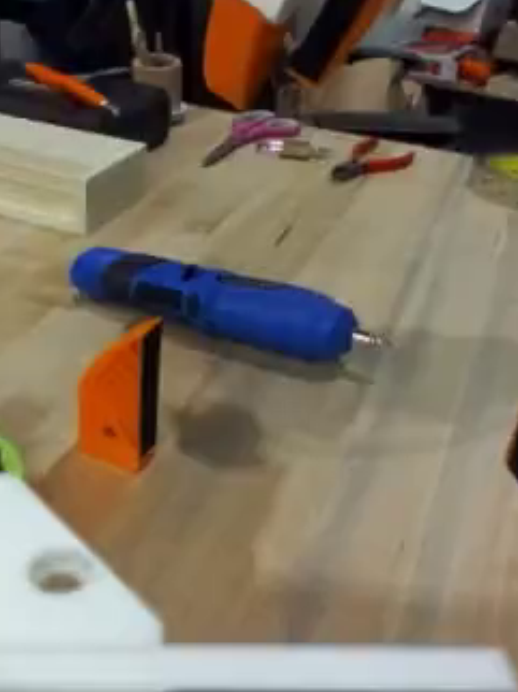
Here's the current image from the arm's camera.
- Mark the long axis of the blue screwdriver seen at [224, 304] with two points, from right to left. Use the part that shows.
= [380, 347] and [72, 262]
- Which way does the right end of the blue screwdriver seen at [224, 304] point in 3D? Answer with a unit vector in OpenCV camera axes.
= [0.92, 0.27, -0.29]
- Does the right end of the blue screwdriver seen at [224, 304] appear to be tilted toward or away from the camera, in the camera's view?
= toward
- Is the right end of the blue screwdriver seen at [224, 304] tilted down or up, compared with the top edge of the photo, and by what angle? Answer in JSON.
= {"direction": "down", "degrees": 15}
